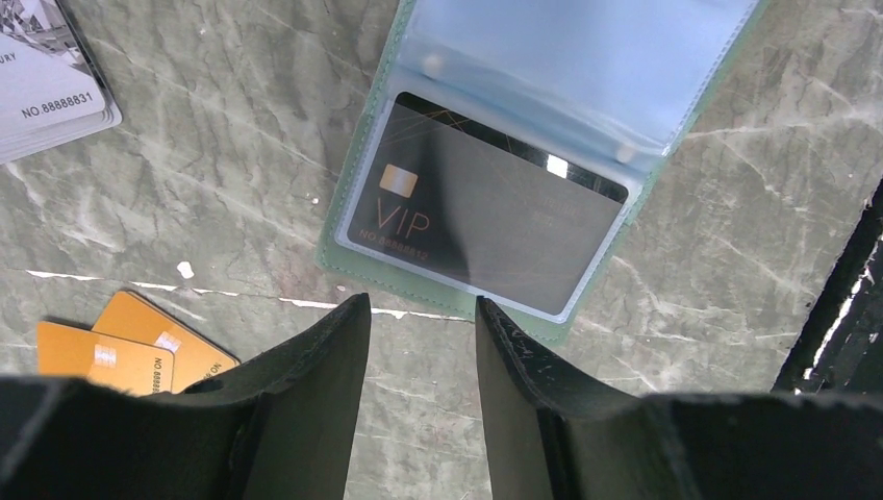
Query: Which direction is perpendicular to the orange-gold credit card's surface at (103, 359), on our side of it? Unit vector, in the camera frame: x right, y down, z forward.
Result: x=0.01, y=0.36, z=-0.93
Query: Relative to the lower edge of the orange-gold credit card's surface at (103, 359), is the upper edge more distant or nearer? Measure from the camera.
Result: Nearer.
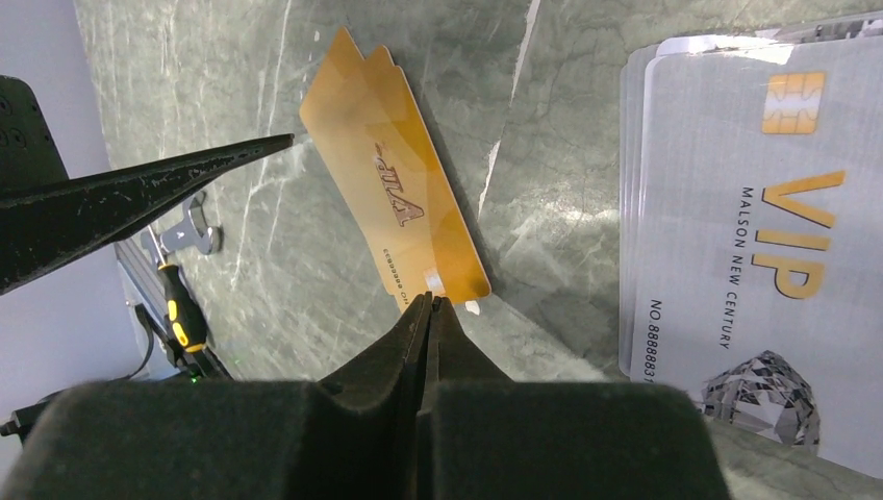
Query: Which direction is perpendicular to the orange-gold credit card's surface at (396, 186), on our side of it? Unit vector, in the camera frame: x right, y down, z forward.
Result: x=-0.70, y=0.28, z=-0.66
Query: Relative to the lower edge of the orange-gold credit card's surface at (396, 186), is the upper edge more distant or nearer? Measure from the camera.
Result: Nearer.
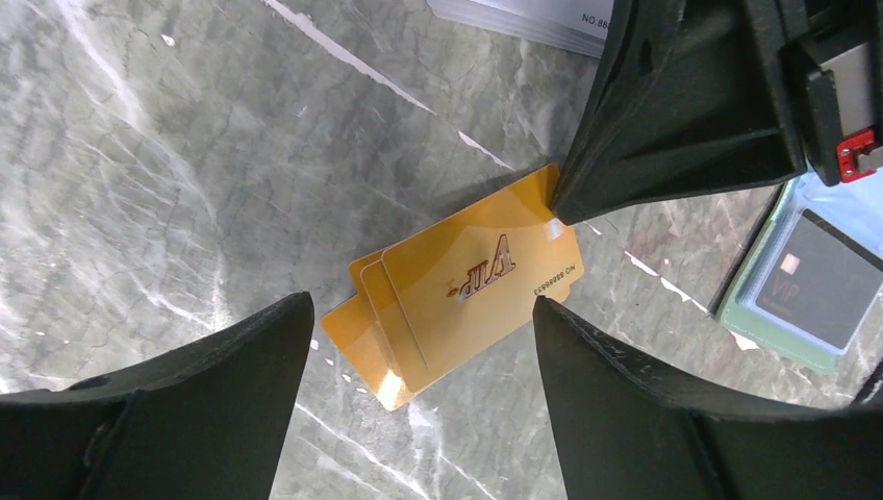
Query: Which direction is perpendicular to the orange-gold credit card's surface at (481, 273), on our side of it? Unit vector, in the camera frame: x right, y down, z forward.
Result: x=0.29, y=0.26, z=-0.92
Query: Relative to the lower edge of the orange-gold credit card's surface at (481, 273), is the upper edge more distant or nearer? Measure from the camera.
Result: Nearer.
